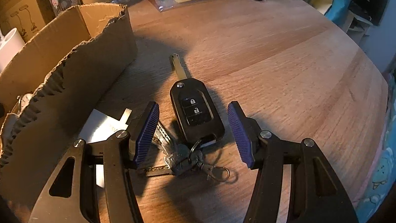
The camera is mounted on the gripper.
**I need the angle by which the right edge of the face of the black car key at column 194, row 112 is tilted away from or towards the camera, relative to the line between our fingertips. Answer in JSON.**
{"direction": "towards", "degrees": 1}

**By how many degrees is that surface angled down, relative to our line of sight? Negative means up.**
-25

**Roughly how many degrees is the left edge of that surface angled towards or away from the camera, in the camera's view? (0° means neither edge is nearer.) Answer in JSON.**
{"direction": "none", "degrees": 0}

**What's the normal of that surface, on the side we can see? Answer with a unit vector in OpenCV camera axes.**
x=0.01, y=-0.43, z=-0.90

